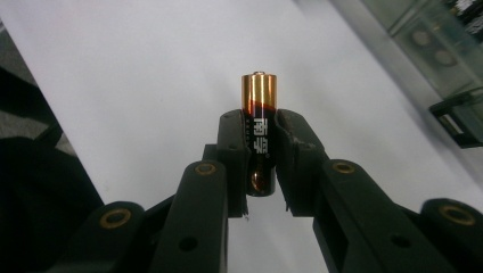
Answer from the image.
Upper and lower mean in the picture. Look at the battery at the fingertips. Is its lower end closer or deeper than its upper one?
deeper

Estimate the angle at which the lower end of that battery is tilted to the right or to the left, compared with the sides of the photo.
1° to the right

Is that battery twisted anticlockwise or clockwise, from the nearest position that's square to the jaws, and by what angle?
3° anticlockwise

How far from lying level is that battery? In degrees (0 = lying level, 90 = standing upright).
13°

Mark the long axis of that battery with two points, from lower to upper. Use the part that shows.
(262, 196) and (259, 72)

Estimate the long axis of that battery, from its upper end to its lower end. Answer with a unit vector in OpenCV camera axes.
x=0.04, y=0.98, z=0.17

